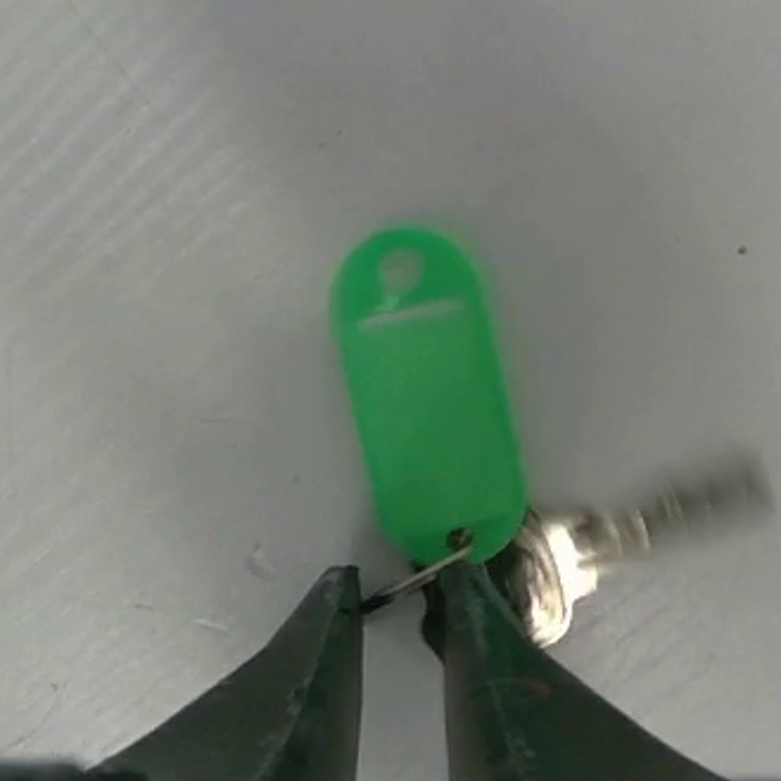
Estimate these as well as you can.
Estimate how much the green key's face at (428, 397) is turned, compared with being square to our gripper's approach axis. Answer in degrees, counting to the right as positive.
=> 0
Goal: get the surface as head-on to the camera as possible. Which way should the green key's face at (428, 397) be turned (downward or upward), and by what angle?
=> turn it 4° up
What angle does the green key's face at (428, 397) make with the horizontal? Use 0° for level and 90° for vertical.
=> 2°
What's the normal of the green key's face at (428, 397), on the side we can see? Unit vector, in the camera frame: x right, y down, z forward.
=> (-0.02, 0.05, -1.00)
